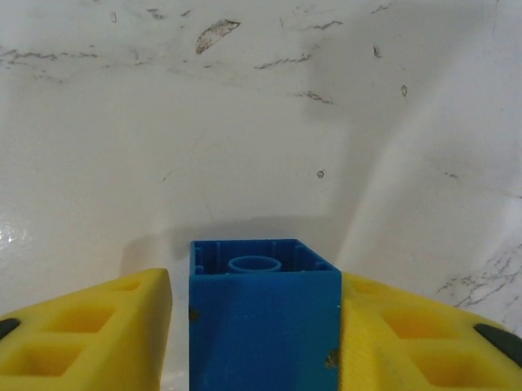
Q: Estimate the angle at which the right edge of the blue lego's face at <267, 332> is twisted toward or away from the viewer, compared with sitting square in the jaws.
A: 10° away
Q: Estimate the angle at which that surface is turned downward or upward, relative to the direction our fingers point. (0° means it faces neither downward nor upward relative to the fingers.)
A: 29° up
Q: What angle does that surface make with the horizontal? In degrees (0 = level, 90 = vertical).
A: 3°
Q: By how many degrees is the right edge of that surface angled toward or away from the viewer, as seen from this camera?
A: 14° away
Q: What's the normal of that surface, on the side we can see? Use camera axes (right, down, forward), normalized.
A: x=0.21, y=0.05, z=-0.98
